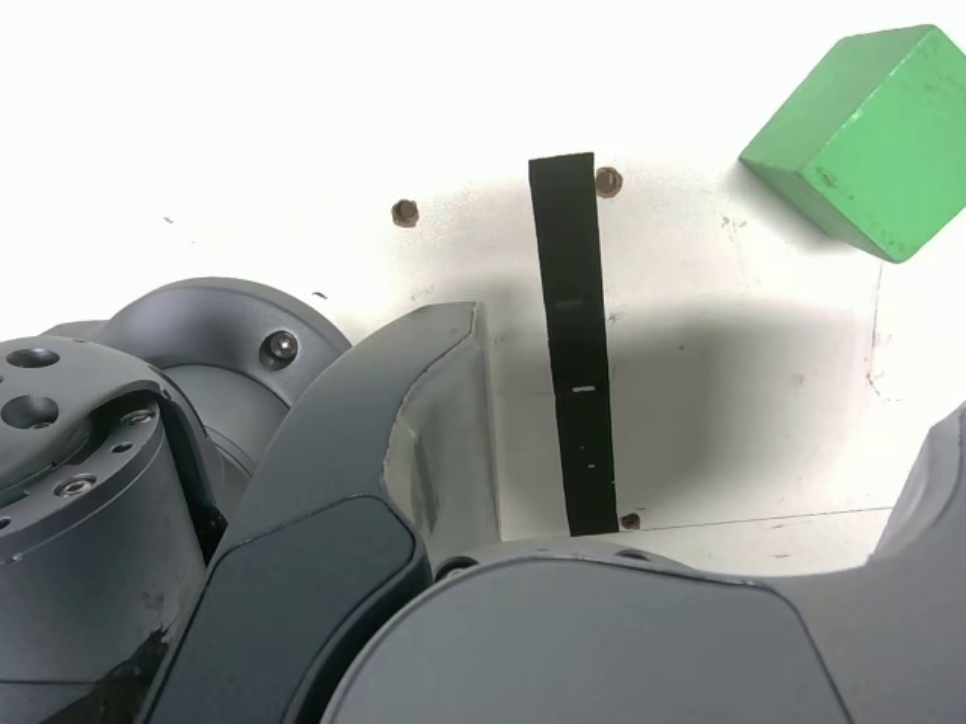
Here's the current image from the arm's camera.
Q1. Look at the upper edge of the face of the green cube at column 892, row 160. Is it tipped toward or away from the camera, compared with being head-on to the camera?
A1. toward the camera

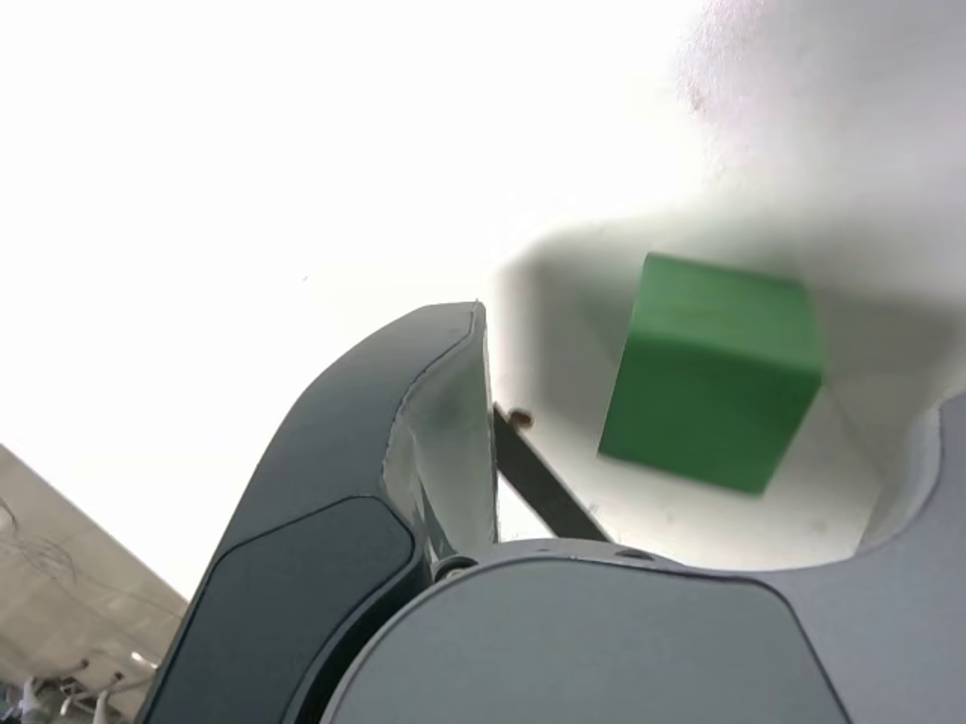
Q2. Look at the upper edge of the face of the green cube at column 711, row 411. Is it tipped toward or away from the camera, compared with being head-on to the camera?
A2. toward the camera

